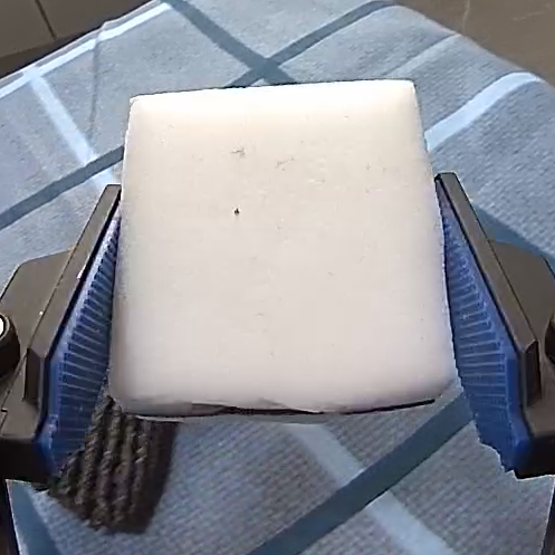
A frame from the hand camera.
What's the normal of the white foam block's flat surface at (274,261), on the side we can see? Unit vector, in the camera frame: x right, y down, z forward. (-0.01, -0.32, -0.95)
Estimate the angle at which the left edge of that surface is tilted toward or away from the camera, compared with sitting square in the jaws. 2 deg away
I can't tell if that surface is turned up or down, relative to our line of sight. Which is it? Up
